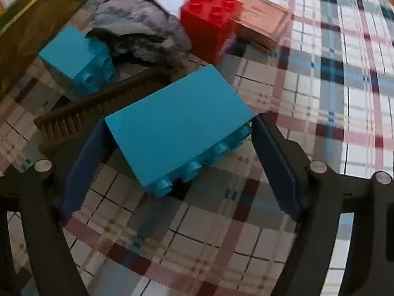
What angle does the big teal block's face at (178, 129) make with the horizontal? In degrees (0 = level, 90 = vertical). 4 degrees
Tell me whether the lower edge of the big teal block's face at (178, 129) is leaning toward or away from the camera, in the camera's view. toward the camera
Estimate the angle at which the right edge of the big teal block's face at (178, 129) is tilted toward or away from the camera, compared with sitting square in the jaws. 0 degrees
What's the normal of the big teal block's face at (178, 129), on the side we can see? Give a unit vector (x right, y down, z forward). x=0.07, y=-0.32, z=-0.95
